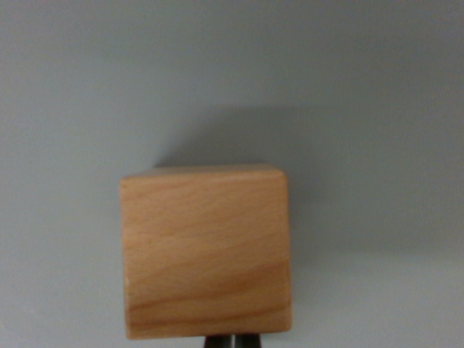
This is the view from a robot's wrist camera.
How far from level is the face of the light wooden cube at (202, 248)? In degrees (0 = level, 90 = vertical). 3 deg
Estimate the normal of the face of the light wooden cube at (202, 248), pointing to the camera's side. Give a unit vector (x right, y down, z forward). (0.01, 0.04, -1.00)
